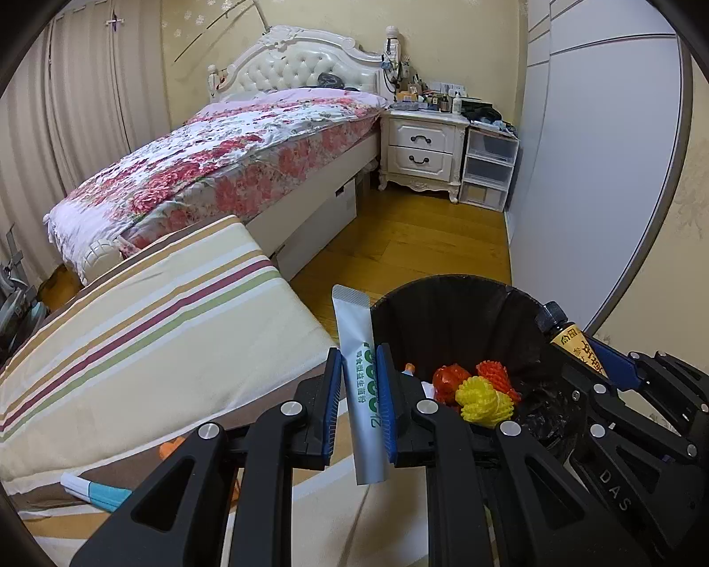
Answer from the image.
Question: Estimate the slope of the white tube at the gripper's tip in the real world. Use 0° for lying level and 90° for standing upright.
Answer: 4 degrees

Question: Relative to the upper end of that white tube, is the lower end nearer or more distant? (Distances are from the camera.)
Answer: nearer

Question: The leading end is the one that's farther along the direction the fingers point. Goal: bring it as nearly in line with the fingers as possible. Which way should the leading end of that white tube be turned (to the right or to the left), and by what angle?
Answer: turn it 6 degrees right

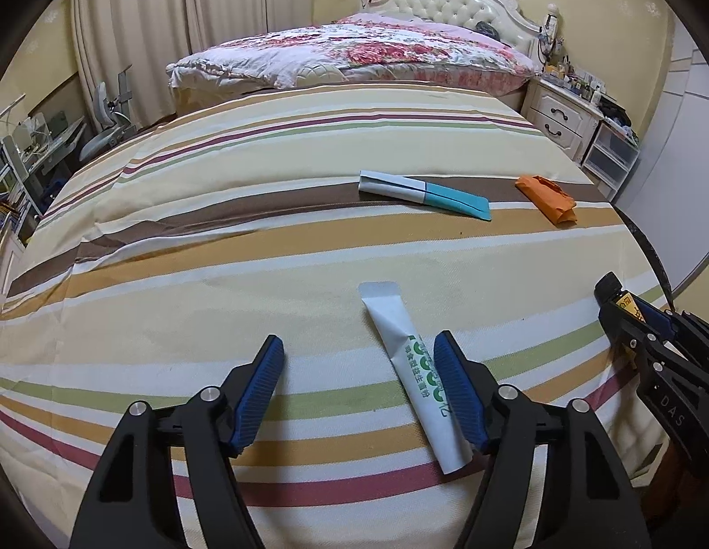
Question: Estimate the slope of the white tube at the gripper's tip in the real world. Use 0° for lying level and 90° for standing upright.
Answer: 1 degree

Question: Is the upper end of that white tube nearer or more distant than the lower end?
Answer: more distant

